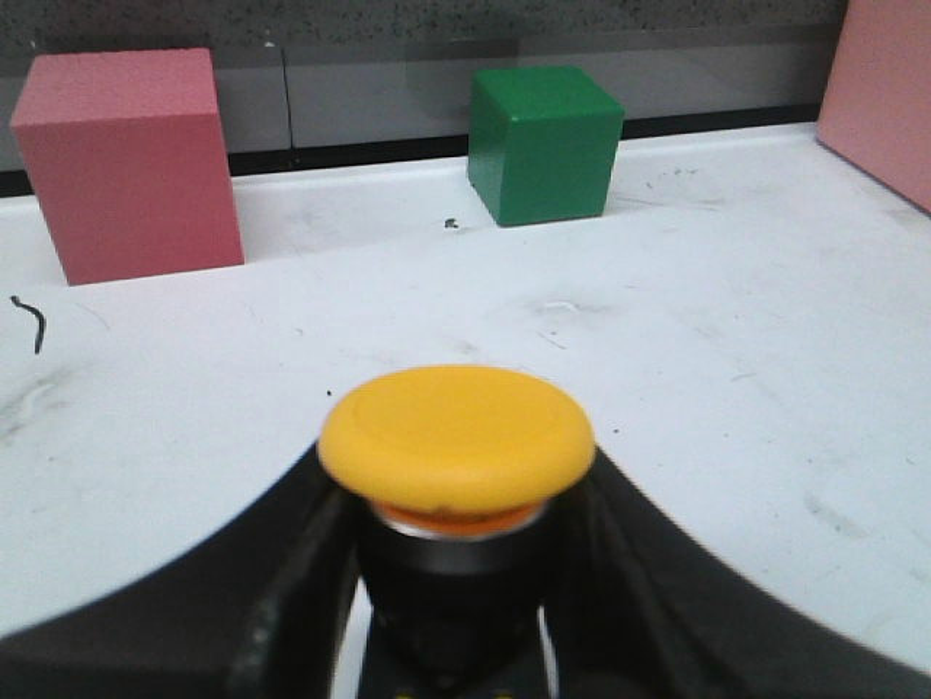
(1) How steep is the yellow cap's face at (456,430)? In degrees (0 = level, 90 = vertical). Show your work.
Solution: Normal (right, down, forward): (-0.01, -0.93, -0.38)
Up: (0.06, -0.76, -0.65)
Result: 19°
